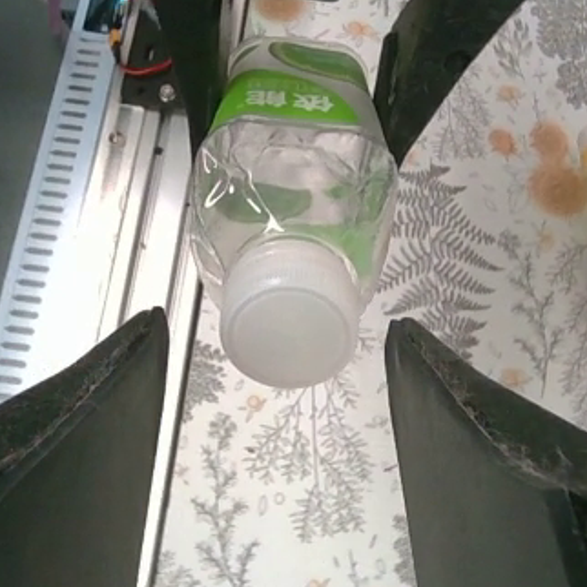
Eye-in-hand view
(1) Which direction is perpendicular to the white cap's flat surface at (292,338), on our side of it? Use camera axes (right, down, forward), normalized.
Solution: x=0.07, y=0.53, z=-0.84
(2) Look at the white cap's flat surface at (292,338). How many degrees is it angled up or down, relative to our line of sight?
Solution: 36 degrees down
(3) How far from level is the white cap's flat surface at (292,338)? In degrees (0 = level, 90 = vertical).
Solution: 48 degrees
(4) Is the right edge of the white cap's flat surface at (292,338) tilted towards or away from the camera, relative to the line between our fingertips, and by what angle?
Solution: 4 degrees away
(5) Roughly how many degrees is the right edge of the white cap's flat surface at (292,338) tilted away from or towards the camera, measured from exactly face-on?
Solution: 5 degrees away
